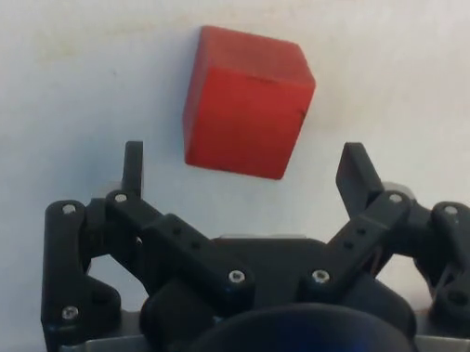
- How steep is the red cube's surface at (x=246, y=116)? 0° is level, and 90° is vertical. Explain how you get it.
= Normal (right, down, forward): (0.03, 0.61, -0.79)
Up: (0.09, 0.54, -0.84)
Result: 5 degrees
